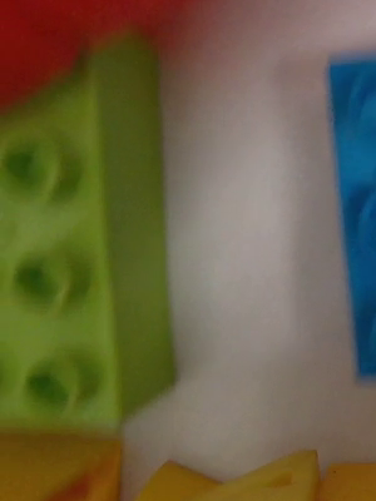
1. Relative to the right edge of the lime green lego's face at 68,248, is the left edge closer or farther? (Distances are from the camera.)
farther
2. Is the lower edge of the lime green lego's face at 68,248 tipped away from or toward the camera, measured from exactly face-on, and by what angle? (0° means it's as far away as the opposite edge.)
4 degrees away
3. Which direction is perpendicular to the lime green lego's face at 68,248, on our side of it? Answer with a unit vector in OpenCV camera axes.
(-0.37, 0.06, -0.93)
